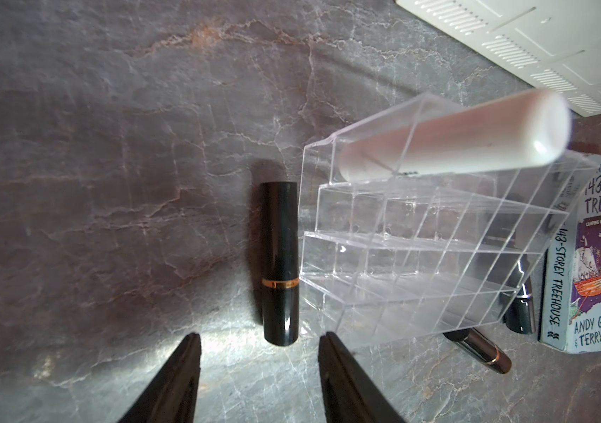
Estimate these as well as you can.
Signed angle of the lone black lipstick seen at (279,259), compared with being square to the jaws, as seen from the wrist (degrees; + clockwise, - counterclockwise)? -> -1
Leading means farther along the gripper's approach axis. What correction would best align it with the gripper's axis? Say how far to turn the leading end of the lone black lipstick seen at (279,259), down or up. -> turn it down by 66 degrees
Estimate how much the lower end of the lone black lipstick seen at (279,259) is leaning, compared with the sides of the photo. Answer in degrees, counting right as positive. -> 1
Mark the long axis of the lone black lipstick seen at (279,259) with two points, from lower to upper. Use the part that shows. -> (280,346) and (278,181)
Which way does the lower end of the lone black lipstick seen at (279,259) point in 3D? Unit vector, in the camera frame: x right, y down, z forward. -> [0.01, 1.00, 0.06]
